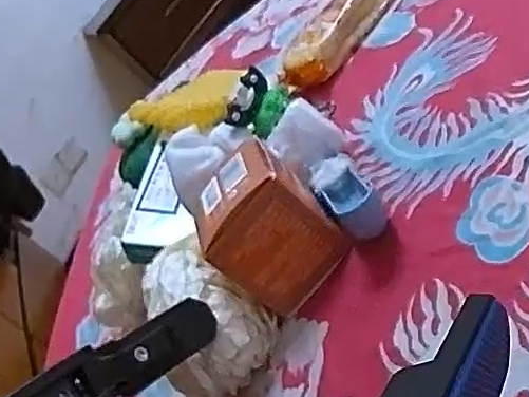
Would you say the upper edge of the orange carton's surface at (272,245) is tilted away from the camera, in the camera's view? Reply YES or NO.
NO
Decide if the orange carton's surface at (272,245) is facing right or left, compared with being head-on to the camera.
right
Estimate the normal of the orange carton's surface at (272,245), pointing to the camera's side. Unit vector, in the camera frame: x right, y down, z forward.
(0.22, 0.36, -0.91)
